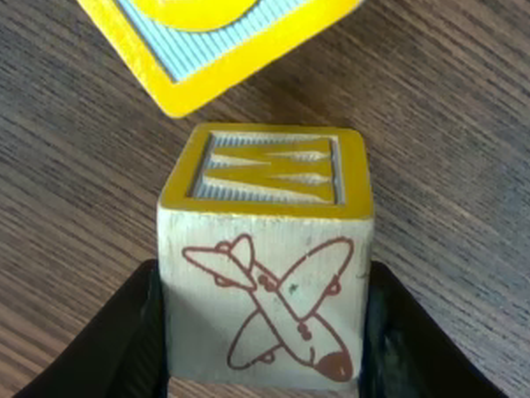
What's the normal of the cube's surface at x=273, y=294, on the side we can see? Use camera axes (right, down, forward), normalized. (-0.10, 0.48, -0.87)
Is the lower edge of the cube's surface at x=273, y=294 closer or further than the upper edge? Further
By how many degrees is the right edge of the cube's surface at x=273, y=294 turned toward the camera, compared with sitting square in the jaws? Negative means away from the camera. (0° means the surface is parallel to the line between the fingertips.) 5
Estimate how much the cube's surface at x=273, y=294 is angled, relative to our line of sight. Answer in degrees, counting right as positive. -6
